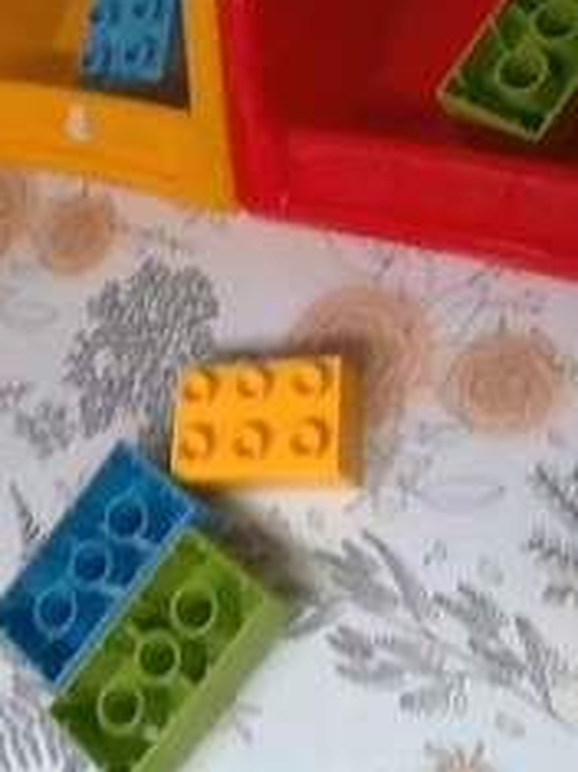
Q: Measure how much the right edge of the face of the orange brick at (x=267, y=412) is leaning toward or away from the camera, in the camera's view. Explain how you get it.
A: Normal (right, down, forward): (-0.35, -0.27, -0.90)
Result: toward by 22°
